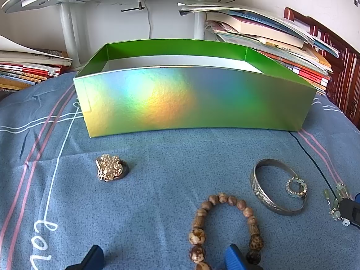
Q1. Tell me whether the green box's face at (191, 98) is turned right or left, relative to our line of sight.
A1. Right.

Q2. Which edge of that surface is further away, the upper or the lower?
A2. Lower.

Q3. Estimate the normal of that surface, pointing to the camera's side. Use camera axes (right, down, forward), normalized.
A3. (0.17, 0.61, -0.77)

